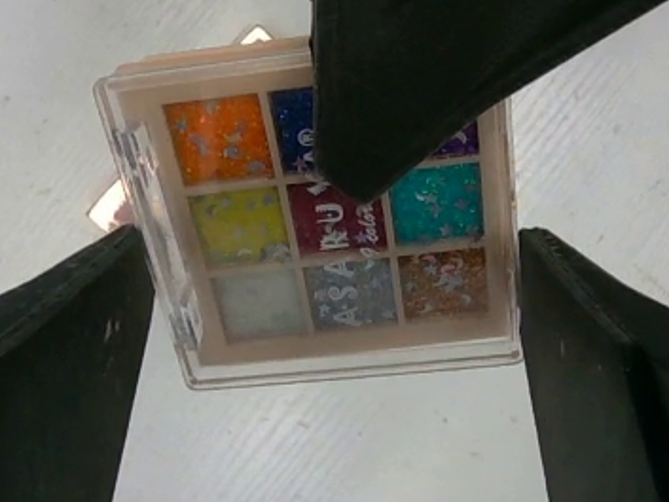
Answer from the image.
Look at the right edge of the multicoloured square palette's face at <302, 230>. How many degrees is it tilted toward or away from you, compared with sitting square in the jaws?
away from me by 1°
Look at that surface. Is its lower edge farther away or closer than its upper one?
farther away
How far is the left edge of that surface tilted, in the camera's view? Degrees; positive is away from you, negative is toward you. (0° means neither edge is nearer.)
4
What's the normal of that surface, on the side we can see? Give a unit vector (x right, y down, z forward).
(-0.02, 0.49, -0.87)
